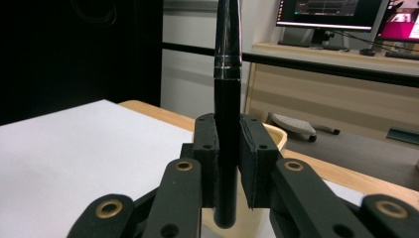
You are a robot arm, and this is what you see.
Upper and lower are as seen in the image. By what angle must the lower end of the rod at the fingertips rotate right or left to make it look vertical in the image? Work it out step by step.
Ends: lower 227,227; upper 228,0
Result: 0 deg

